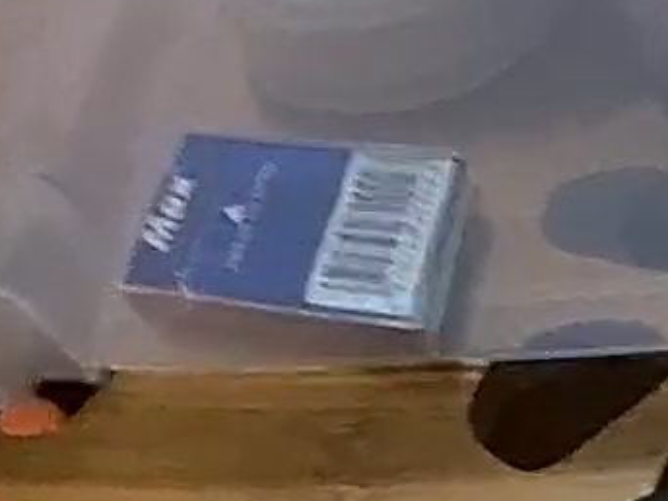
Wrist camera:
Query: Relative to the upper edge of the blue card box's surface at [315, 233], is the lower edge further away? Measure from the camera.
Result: yes
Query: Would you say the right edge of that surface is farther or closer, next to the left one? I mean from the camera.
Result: closer
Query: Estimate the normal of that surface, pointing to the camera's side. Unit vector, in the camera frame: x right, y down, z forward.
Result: [-0.13, 0.84, -0.54]
